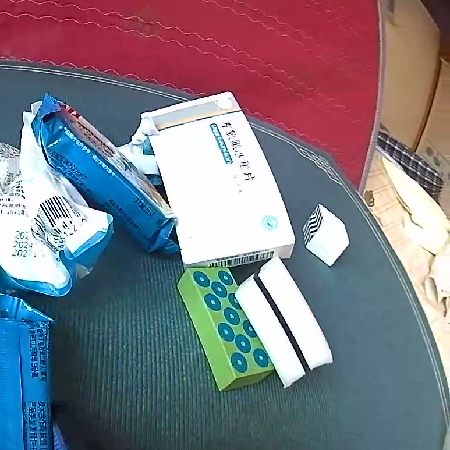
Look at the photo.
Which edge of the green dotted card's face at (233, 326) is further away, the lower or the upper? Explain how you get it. Normal (right, down, forward): (0.47, -0.73, -0.50)
Result: upper
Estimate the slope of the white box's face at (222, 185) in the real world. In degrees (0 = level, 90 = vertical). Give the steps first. Normal (right, down, forward): (0.00, -0.38, -0.93)
Up: (0.48, -0.73, -0.49)
Result: 43°
